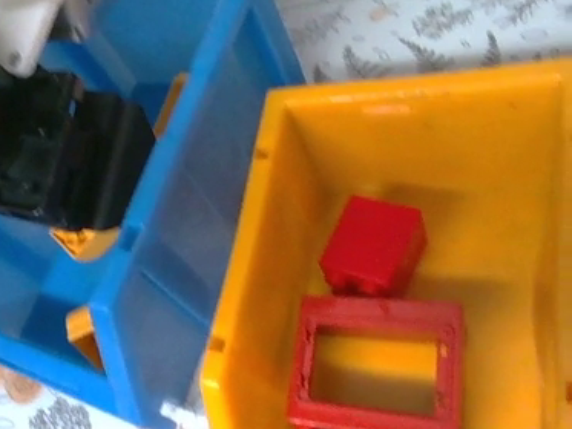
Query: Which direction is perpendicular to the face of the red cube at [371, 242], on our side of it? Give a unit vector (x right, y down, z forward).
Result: [-0.24, -0.43, -0.87]
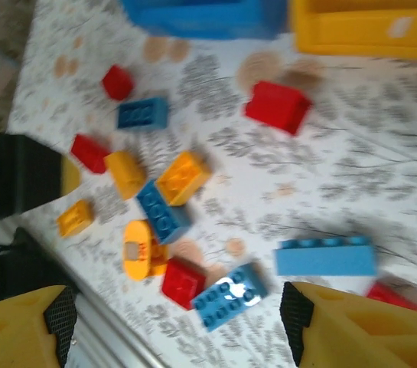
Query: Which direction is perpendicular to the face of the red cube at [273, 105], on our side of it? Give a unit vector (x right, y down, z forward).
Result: [-0.53, -0.06, -0.85]
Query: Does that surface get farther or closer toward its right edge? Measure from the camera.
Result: Closer
